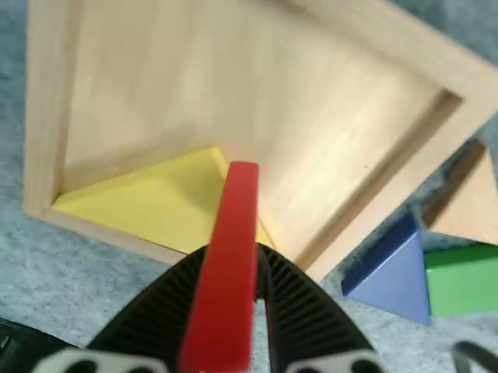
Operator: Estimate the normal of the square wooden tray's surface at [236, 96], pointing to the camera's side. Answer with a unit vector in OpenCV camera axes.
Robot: [-0.08, 0.63, -0.77]
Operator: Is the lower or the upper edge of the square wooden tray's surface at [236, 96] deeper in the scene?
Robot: The lower edge
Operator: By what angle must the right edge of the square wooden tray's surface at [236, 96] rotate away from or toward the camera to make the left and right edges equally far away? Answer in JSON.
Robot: {"turn": "away", "degrees": 7}
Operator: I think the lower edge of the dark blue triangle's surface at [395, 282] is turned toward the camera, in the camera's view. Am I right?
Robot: Nope
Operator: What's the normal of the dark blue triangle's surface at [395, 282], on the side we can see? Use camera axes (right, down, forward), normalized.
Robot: [-0.09, 0.60, -0.80]
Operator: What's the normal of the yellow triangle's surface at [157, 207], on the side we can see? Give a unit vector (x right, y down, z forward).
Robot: [-0.09, 0.63, -0.77]
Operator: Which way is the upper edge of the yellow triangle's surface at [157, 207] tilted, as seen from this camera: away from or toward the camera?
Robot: Toward
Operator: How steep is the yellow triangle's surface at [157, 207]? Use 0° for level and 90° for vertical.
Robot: 1 degree
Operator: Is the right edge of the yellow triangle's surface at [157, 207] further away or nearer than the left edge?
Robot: Nearer
